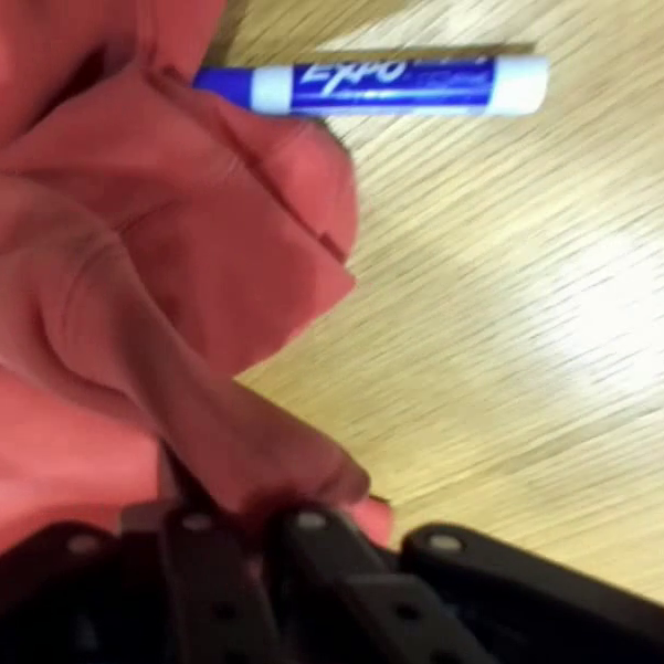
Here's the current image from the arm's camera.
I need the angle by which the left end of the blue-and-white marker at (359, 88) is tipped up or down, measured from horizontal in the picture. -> Down by 1 deg
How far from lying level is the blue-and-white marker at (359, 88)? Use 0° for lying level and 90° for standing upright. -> 3 deg
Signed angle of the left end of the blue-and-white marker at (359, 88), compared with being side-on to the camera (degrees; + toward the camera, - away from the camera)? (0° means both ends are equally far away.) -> 4
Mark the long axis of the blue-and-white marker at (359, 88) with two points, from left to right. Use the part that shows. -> (194, 91) and (546, 85)
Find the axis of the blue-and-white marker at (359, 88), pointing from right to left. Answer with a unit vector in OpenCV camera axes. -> x=-1.00, y=-0.07, z=-0.06
